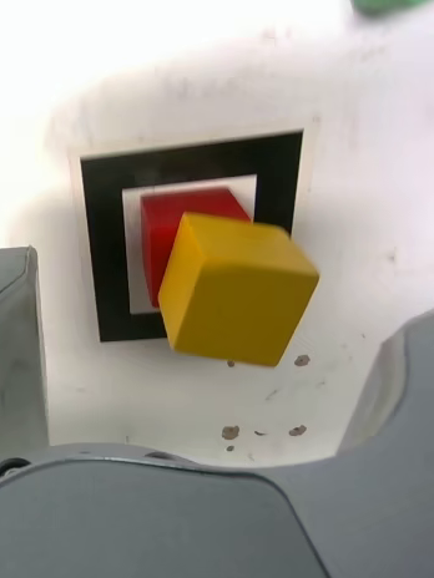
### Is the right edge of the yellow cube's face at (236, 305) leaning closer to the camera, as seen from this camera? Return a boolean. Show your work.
Normal (right, down, forward): (0.18, 0.54, -0.82)
Result: false

